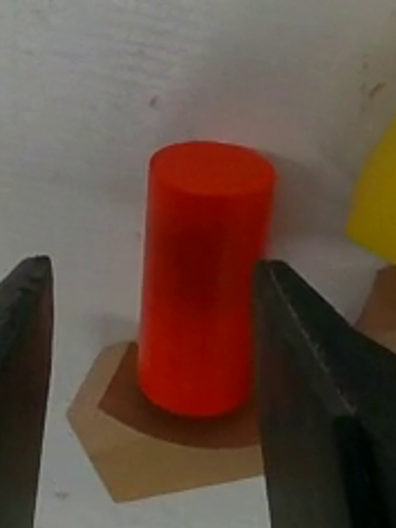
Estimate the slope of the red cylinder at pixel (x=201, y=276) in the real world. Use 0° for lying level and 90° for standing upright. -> 2 degrees
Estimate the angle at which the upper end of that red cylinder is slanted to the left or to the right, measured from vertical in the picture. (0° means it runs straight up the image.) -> right by 6 degrees
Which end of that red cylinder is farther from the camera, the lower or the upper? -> lower
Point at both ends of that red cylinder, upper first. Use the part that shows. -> (x=215, y=142) and (x=186, y=416)
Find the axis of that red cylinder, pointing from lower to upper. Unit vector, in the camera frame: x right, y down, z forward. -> [0.09, -0.88, -0.47]
